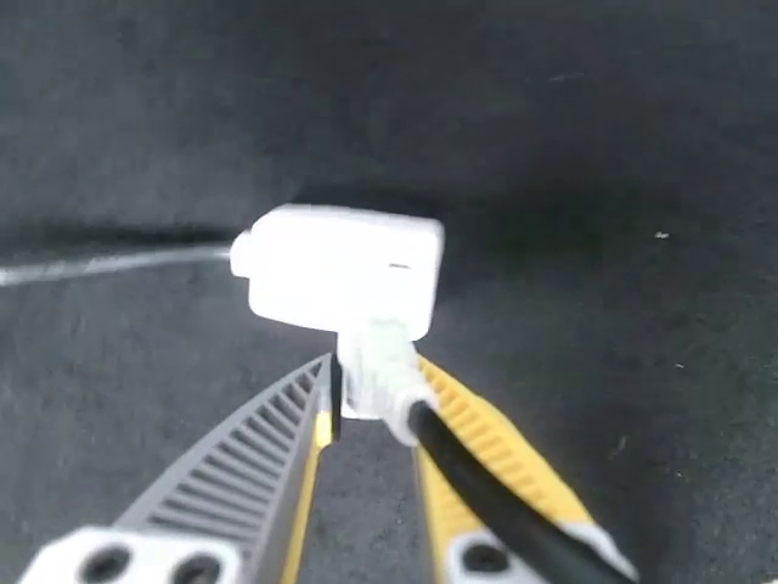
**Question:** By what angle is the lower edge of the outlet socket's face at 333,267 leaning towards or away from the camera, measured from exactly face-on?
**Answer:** away by 5°

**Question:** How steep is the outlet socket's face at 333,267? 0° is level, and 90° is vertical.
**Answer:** 11°

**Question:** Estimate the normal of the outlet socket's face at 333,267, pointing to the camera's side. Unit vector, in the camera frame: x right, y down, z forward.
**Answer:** [-0.05, 0.13, -0.99]

